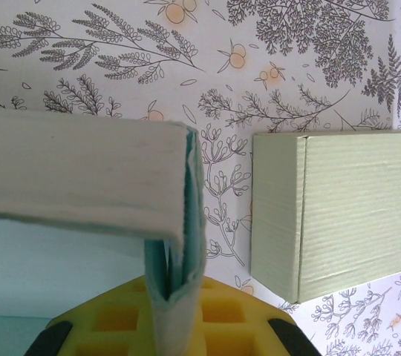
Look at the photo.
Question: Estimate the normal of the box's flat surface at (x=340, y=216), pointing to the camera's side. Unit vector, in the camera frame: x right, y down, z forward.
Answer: (0.47, 0.13, -0.87)

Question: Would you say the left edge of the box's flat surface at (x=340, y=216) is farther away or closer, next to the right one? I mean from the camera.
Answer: Closer.

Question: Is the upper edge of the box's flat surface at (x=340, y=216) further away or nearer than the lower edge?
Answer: Nearer.

